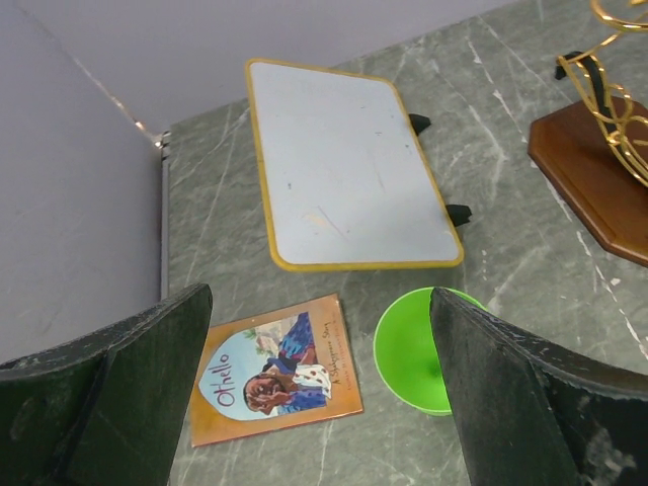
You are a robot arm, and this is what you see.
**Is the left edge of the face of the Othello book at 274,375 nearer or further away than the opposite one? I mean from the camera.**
further away

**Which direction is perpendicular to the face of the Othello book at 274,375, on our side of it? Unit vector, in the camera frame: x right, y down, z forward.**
x=-0.25, y=-0.38, z=-0.89

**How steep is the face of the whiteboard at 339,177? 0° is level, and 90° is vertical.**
33 degrees

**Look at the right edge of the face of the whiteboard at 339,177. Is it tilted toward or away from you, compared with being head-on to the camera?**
away from me

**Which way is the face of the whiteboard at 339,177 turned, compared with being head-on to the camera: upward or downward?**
upward

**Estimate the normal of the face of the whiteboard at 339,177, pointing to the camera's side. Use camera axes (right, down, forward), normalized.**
x=0.31, y=-0.52, z=-0.79

